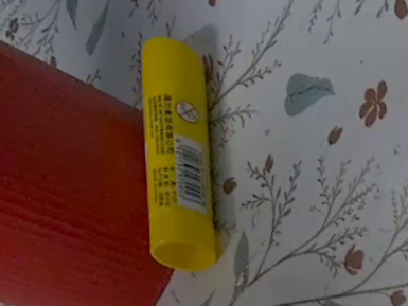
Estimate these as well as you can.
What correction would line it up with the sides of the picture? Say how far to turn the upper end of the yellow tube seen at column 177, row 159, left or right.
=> turn it right by 3 degrees
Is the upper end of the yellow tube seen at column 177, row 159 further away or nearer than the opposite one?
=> further away
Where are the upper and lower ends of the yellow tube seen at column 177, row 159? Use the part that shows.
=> column 172, row 39 and column 182, row 270
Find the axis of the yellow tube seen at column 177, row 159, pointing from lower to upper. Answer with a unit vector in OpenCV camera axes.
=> [0.04, -0.83, 0.55]
